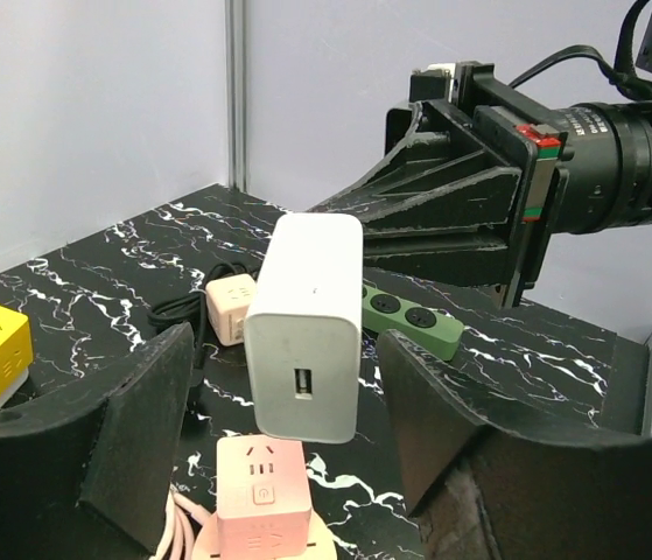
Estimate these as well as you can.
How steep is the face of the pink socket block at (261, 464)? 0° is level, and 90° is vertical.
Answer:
1°
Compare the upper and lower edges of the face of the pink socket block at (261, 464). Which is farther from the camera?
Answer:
Upper
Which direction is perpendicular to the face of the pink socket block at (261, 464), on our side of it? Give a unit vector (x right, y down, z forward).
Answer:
(0.09, -0.81, -0.58)
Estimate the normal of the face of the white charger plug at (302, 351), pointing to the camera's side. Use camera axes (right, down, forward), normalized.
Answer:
(-0.09, 0.54, -0.84)
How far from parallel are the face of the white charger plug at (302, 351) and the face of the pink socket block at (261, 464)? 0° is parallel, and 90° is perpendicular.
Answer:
88°
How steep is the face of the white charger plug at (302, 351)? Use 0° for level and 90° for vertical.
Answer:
89°
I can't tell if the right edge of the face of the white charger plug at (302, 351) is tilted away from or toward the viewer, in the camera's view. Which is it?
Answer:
Toward
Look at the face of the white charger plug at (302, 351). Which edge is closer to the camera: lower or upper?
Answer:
Upper
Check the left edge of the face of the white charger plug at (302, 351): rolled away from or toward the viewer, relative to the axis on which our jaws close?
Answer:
Away
